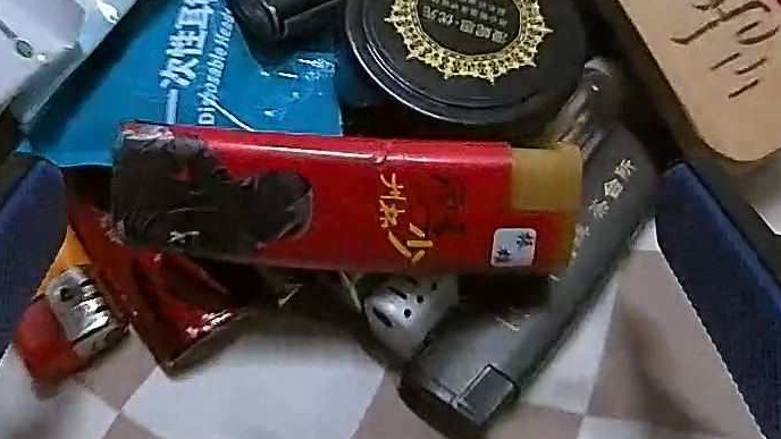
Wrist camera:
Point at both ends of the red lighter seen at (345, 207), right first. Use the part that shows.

(580, 213) and (111, 182)

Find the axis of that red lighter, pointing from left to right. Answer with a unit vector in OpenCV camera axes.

x=0.99, y=0.05, z=0.09

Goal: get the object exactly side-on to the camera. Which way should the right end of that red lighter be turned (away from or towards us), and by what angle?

turn it towards us by 2 degrees

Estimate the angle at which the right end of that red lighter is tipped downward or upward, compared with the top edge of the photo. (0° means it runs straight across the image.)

down by 4 degrees

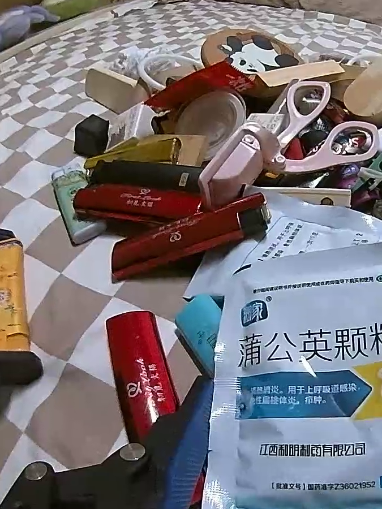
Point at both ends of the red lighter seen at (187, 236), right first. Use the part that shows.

(268, 210) and (109, 265)

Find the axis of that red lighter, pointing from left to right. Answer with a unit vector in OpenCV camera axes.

x=0.92, y=-0.30, z=-0.25

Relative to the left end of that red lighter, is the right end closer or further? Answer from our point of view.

closer

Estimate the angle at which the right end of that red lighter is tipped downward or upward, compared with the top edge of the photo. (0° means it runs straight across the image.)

up by 19 degrees

